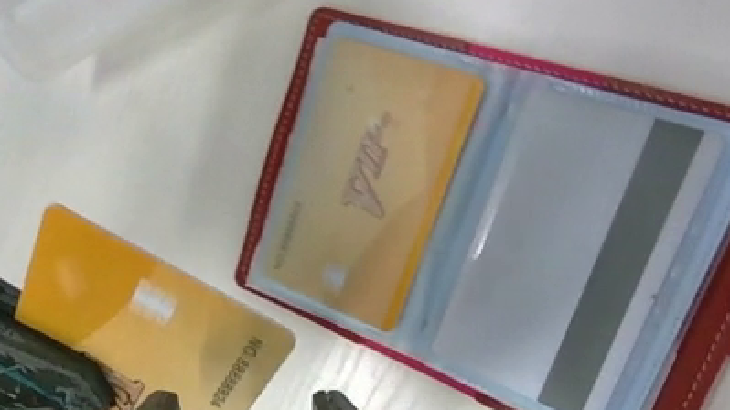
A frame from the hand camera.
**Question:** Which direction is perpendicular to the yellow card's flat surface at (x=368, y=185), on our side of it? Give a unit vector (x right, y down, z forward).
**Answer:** [-0.39, -0.02, -0.92]

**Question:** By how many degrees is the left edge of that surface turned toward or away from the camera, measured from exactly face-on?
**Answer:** 23° away from the camera

